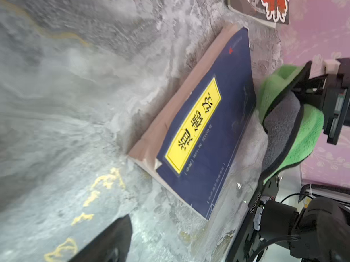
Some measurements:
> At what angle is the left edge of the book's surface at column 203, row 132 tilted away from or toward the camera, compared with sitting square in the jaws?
toward the camera by 55 deg
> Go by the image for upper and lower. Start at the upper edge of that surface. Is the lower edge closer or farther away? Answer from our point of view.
farther away
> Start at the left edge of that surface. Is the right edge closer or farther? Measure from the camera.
farther
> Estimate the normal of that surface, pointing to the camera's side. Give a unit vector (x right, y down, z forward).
x=0.66, y=0.14, z=-0.74
